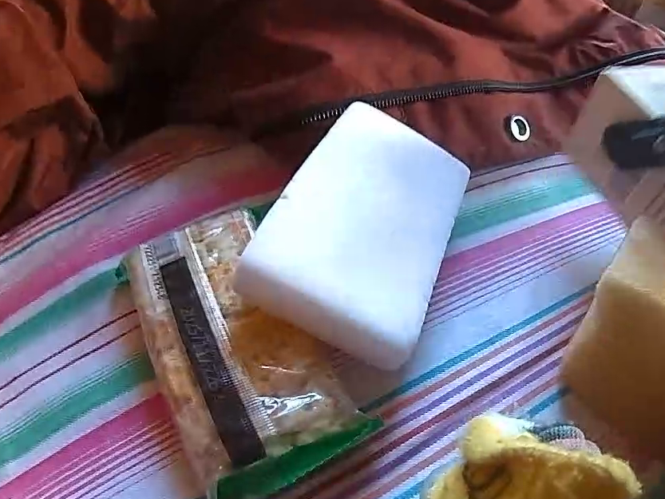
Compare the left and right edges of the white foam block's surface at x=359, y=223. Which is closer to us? the left edge
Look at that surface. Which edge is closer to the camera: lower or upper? the lower edge
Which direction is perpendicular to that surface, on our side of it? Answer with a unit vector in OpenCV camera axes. x=0.35, y=-0.54, z=-0.76
